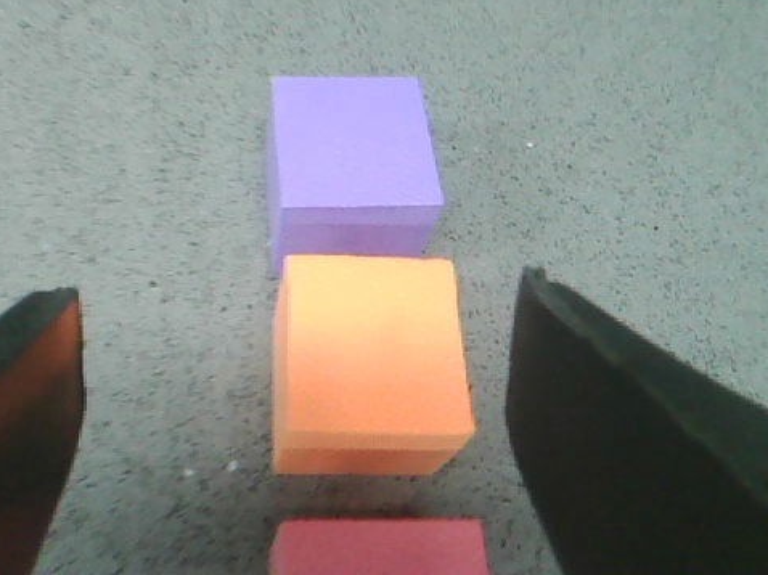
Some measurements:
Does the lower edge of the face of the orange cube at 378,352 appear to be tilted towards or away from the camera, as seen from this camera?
Towards the camera.
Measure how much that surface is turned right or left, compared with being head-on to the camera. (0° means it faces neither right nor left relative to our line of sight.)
11° right.
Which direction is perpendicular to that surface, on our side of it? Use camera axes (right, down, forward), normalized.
(0.18, -0.42, -0.89)
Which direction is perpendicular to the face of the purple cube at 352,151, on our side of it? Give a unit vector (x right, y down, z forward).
(0.18, -0.41, -0.90)
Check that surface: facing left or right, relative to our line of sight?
Right.
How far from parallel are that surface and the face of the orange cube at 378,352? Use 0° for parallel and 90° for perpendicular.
1°.
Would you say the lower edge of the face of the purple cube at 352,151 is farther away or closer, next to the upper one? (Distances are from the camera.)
Closer.
